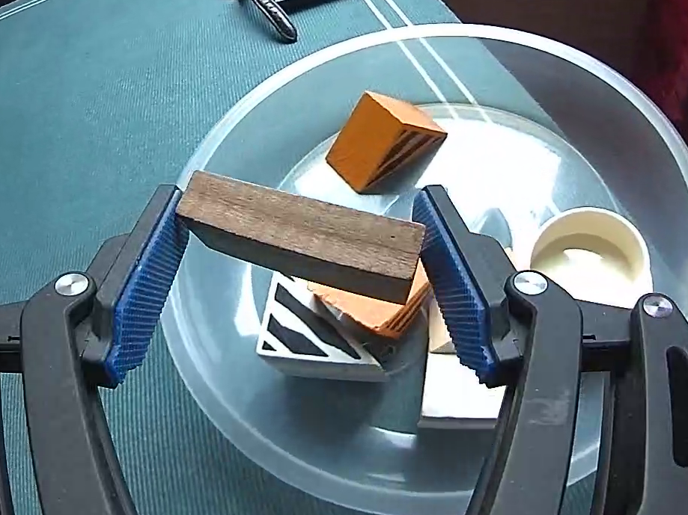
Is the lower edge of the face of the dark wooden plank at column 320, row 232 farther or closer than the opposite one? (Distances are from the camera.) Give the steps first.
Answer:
Normal (right, down, forward): (-0.09, -0.27, -0.96)
Result: closer
